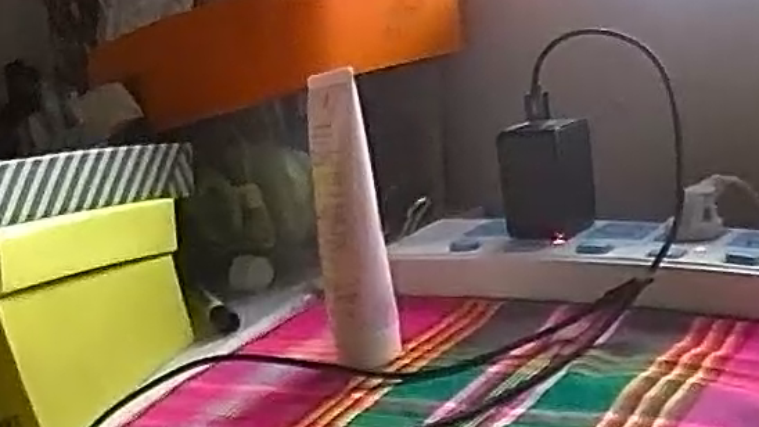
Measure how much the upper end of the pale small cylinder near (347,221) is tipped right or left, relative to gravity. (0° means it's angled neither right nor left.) 2° right
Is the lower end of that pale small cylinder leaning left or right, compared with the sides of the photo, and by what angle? 8° right
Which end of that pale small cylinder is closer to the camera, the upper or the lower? the upper end
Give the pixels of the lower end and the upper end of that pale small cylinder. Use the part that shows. (372,372) and (330,71)
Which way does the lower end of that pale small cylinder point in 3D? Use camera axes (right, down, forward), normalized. (0.16, 0.98, 0.15)
